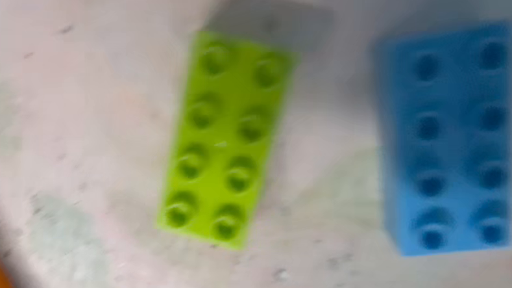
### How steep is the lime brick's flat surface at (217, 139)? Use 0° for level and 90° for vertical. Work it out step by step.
Normal (right, down, forward): (0.08, 0.23, -0.97)
Up: (0.01, 0.22, -0.98)
Result: 4°.

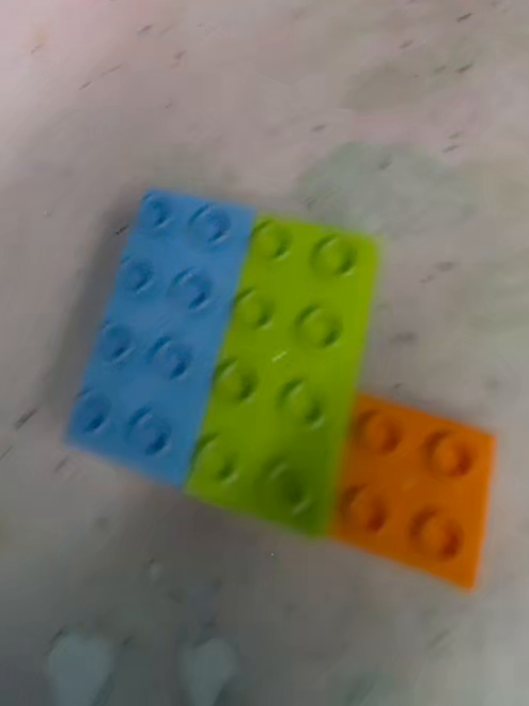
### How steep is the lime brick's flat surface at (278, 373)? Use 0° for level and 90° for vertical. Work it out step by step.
Normal (right, down, forward): (-0.18, -0.09, -0.98)
Up: (-0.20, -0.12, -0.97)
Result: 2°.

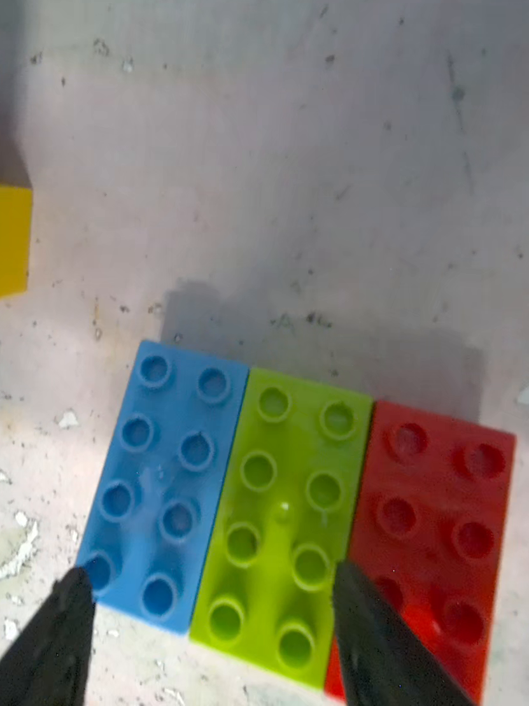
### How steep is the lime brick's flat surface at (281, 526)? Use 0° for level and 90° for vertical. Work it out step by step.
Normal (right, down, forward): (-0.03, -0.15, -0.99)
Up: (-0.13, 0.28, -0.95)
Result: 26°.

